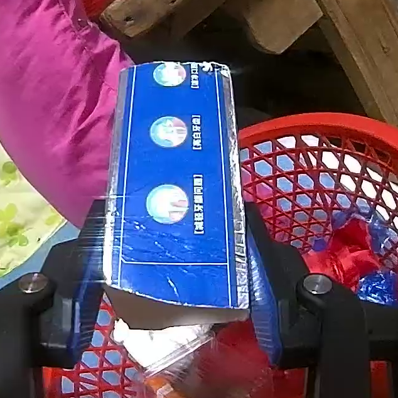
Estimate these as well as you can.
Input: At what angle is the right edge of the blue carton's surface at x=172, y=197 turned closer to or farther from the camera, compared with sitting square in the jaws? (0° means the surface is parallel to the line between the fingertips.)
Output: Farther from the camera by 2 degrees
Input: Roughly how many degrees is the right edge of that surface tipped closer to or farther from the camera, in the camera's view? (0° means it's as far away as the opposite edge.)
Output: Farther from the camera by 2 degrees
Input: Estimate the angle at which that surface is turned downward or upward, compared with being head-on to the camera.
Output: Upward by 24 degrees
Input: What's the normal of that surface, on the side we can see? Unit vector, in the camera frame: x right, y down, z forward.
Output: (0.10, -0.41, -0.91)
